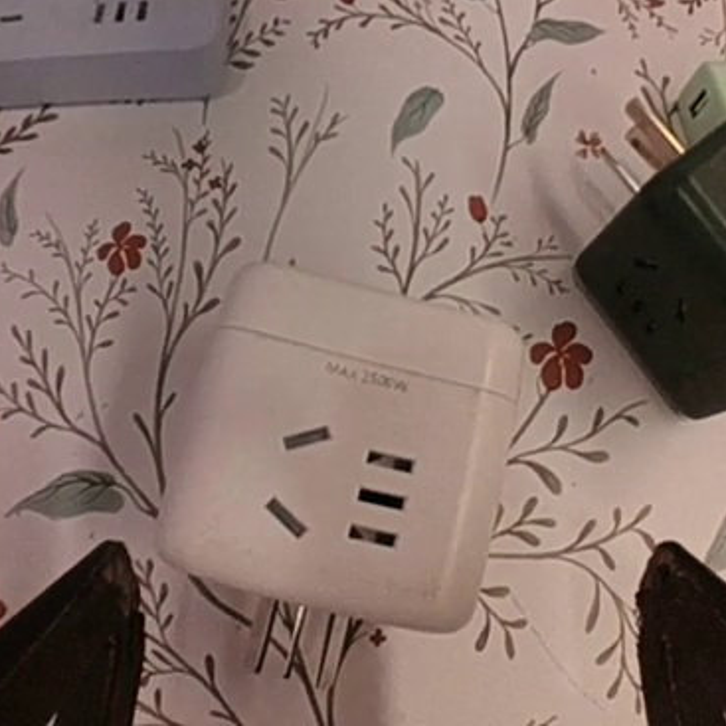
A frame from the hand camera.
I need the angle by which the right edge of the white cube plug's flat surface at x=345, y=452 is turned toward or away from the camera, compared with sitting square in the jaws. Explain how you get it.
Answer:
Normal (right, down, forward): [0.08, -0.21, -0.98]
Line between the fingertips: [1.00, 0.01, -0.04]
Result: 7 degrees away
